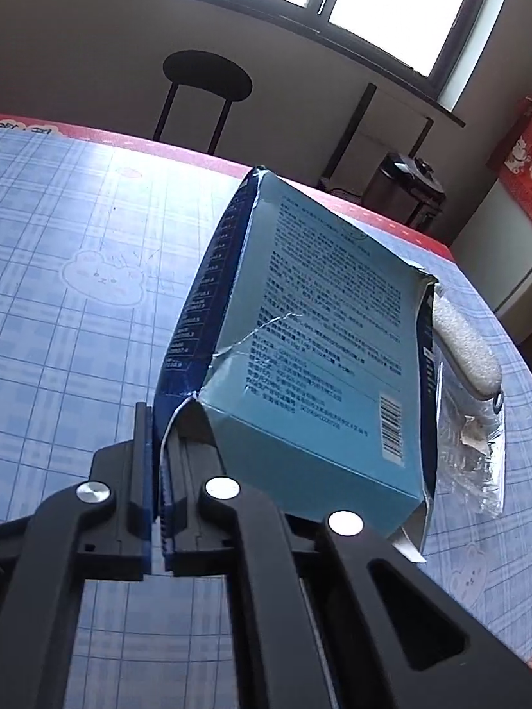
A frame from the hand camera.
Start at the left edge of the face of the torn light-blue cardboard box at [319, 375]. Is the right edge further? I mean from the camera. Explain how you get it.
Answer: Normal (right, down, forward): [0.59, -0.40, -0.70]
Result: yes
